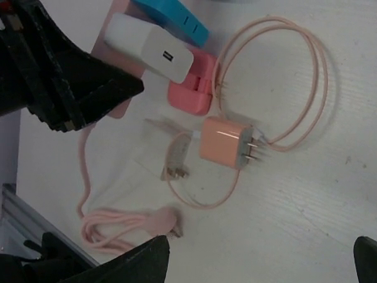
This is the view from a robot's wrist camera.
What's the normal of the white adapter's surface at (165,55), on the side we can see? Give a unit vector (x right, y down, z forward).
(0.58, 0.37, -0.73)
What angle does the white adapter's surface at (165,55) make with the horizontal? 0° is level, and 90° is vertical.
86°.
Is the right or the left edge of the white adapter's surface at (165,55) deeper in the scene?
The right edge.
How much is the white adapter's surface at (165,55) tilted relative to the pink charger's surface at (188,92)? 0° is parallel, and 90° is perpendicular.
83°.
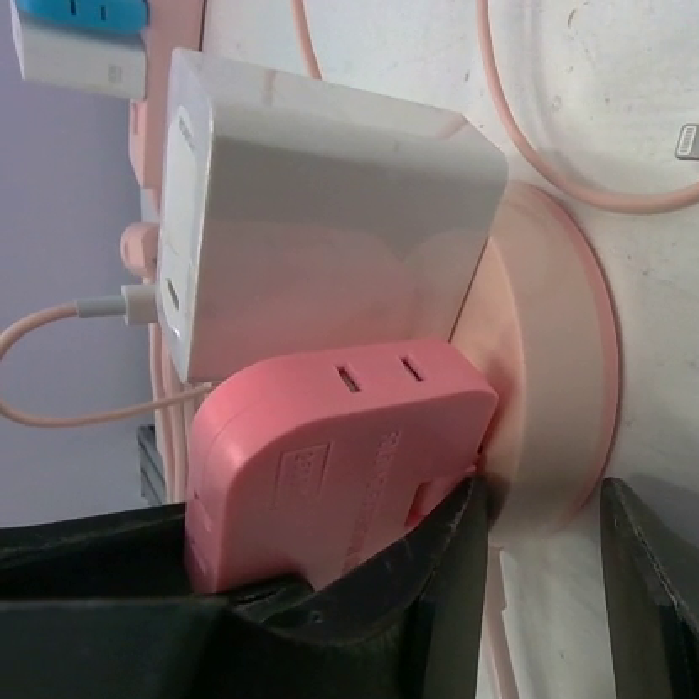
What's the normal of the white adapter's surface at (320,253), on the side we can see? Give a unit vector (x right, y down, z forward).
(0.35, 0.59, -0.73)
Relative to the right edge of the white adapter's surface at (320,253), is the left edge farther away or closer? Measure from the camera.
Closer.
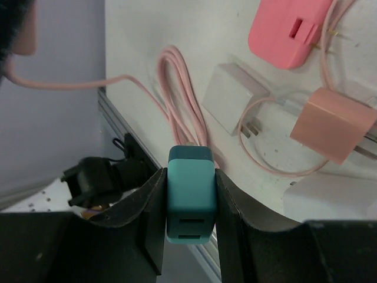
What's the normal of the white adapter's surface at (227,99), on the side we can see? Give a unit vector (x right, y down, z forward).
(-0.79, 0.21, -0.57)
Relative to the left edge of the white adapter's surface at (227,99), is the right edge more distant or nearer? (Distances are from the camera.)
Nearer.
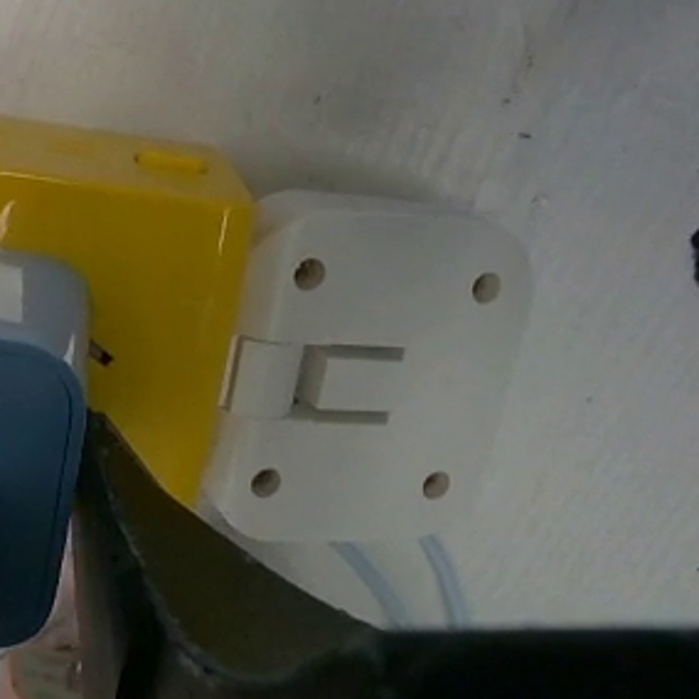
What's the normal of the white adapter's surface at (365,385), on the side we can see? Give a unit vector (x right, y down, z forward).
(0.48, 0.37, -0.80)
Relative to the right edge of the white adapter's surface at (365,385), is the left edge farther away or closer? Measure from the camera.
Closer.
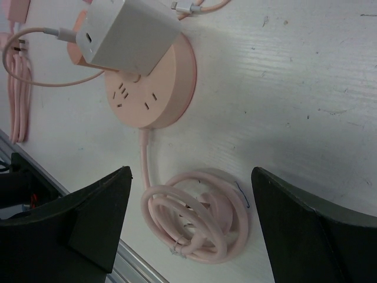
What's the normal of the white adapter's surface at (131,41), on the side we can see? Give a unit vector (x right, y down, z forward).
(0.46, 0.84, -0.28)
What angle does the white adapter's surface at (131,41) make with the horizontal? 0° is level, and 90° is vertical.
90°.
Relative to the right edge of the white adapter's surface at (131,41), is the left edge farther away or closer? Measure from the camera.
Closer.
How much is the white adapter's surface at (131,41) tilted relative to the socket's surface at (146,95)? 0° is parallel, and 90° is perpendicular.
89°.
